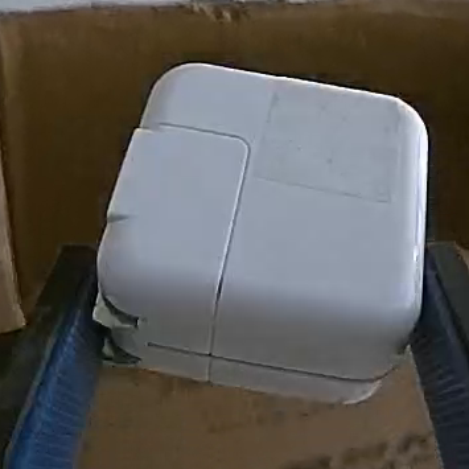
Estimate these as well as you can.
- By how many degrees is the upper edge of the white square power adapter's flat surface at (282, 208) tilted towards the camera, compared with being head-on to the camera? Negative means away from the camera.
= -33
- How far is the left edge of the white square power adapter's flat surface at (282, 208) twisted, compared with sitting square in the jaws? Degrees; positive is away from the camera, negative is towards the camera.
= -5
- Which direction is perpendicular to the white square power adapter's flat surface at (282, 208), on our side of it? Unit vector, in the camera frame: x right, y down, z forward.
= x=0.08, y=-0.51, z=-0.86
